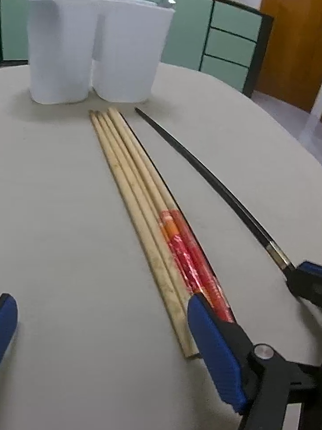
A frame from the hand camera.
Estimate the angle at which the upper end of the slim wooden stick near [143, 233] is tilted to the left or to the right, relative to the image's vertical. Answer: 22 degrees to the left
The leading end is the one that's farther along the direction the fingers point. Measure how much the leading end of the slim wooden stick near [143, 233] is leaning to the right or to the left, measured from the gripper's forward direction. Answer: 16 degrees to the left
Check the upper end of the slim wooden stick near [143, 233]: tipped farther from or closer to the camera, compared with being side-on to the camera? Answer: farther from the camera
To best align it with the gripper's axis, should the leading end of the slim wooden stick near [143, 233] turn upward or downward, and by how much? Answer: turn it 35 degrees downward
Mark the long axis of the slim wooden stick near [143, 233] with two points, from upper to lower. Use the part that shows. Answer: [90, 111] and [191, 357]
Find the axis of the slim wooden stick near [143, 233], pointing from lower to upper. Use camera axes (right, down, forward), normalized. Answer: [-0.36, -0.72, 0.60]
